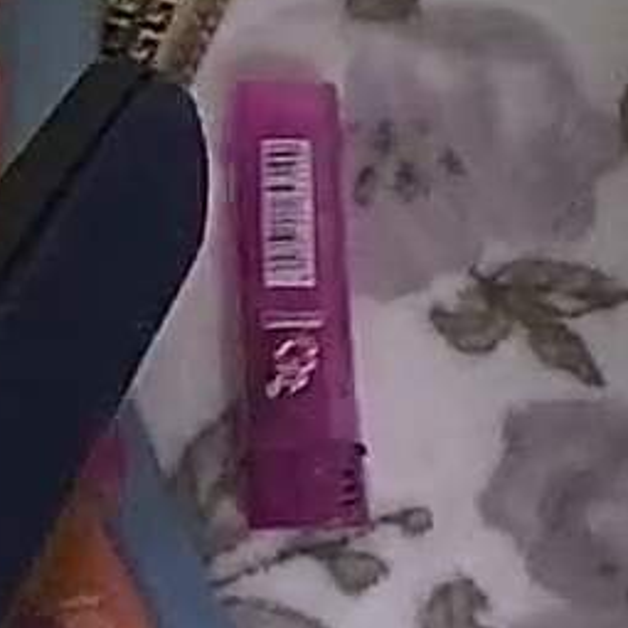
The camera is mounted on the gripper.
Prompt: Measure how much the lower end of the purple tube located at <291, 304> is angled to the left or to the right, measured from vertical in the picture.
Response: 5° to the right

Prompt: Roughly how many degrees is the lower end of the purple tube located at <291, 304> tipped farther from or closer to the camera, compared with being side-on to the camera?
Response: 12° closer to the camera

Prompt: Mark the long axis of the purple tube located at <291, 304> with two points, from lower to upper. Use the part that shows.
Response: <315, 532> and <276, 75>

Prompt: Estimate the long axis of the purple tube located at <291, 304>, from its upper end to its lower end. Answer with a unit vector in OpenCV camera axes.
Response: [0.06, 0.98, -0.19]

